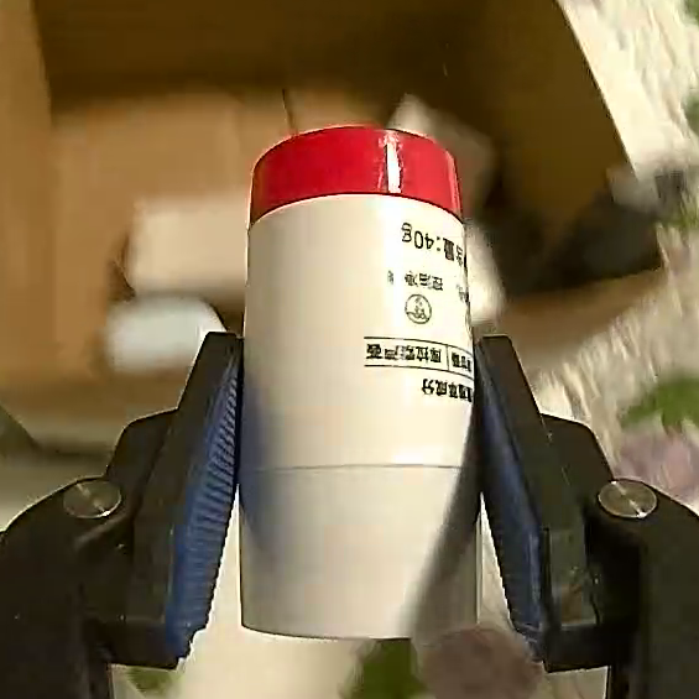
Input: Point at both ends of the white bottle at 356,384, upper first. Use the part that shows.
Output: 356,127 and 356,639
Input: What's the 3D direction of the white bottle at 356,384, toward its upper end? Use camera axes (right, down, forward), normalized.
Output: [0.00, -0.98, 0.19]
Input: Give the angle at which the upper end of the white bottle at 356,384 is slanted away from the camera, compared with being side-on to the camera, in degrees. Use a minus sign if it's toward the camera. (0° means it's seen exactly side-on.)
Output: 9
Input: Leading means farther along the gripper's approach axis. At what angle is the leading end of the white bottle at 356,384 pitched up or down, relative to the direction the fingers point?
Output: Up by 50 deg.
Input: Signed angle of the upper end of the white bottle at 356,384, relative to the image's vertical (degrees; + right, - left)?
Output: 0
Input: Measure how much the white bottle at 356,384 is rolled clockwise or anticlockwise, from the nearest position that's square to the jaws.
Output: 0 deg.
